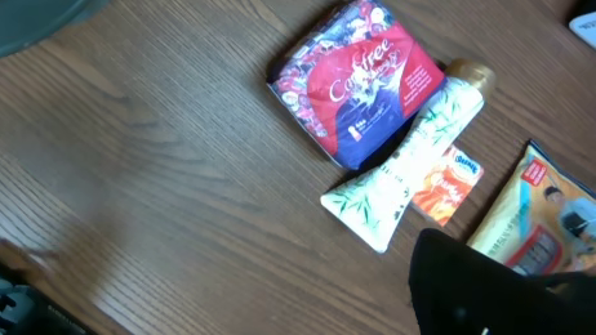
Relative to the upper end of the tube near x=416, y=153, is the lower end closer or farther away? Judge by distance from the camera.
Closer
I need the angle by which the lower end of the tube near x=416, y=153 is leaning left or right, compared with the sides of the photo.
Left by 38 degrees
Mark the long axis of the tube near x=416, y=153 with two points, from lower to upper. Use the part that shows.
x=353, y=232 and x=484, y=66
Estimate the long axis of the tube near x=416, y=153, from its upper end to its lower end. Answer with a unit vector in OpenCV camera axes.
[-0.62, 0.78, -0.09]
